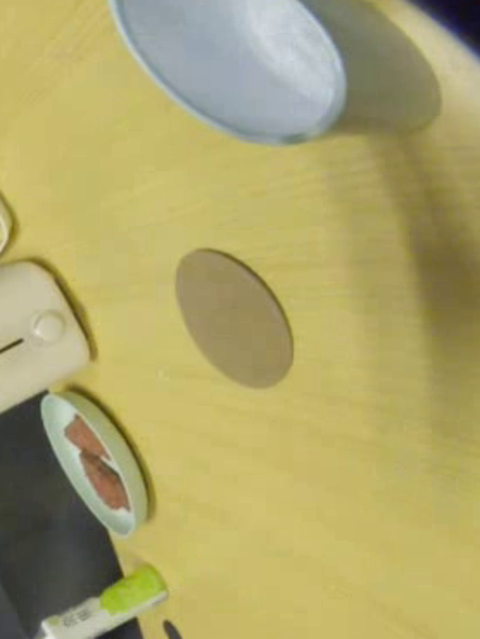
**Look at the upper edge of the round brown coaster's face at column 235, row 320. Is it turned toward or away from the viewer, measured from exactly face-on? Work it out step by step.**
Normal (right, down, forward): (-0.72, 0.39, -0.58)
Result: Toward

